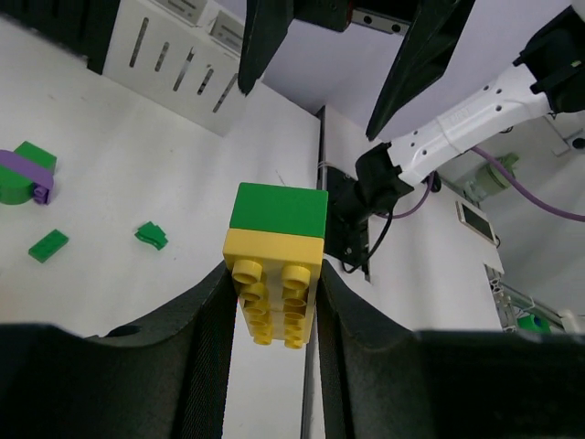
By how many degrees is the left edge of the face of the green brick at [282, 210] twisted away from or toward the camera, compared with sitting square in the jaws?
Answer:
1° away.
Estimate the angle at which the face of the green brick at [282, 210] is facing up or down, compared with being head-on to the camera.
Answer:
35° up.
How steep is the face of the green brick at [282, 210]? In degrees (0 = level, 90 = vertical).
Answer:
35°.
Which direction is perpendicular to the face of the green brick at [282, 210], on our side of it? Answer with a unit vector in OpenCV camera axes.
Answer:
[-0.01, -0.55, -0.84]
